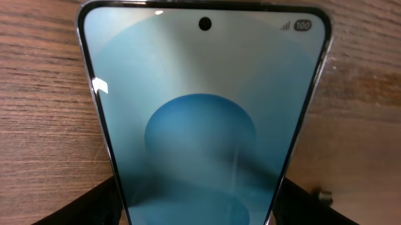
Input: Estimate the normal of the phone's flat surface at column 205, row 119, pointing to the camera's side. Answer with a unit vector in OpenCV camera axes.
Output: x=0.06, y=0.42, z=-0.90
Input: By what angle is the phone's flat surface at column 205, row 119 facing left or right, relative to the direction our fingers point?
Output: 4° right.
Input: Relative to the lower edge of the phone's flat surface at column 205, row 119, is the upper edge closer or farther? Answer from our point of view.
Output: Closer.
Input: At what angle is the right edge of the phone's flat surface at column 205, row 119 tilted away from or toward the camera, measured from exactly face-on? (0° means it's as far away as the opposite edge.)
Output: 6° away.
